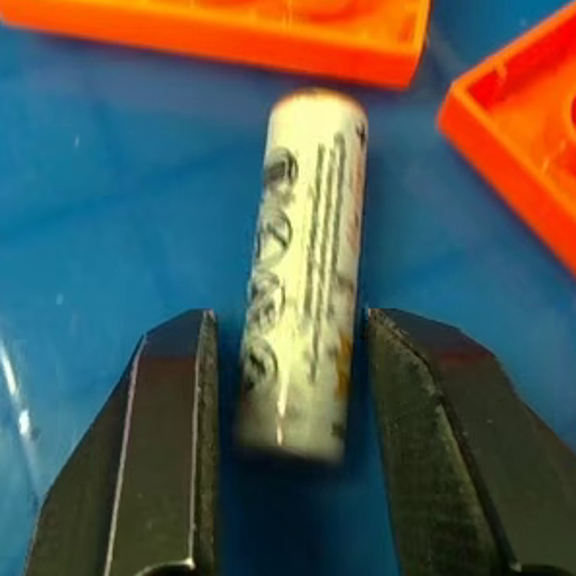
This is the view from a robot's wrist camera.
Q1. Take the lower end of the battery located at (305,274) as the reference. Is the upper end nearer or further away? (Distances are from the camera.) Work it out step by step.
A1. Ends: upper (326,90); lower (284,457)
Axis, lower to upper (right, down, forward): x=0.11, y=-0.93, z=0.34
Result: further away

